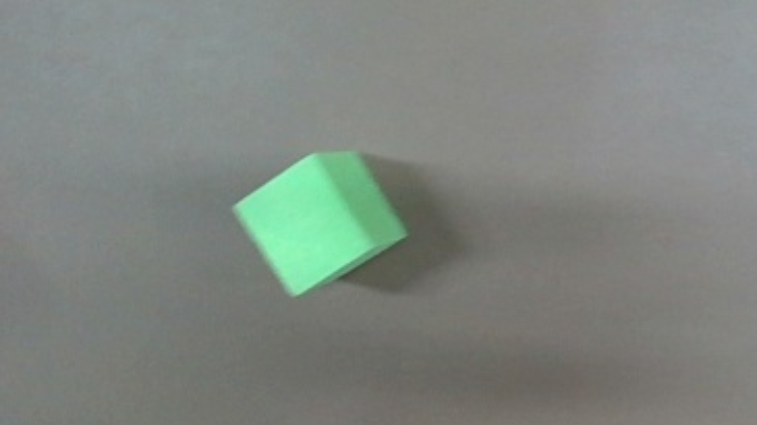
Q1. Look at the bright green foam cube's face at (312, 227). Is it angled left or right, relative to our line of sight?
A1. left

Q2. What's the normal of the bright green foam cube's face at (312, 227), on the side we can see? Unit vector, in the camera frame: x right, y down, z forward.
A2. (-0.41, 0.10, -0.90)

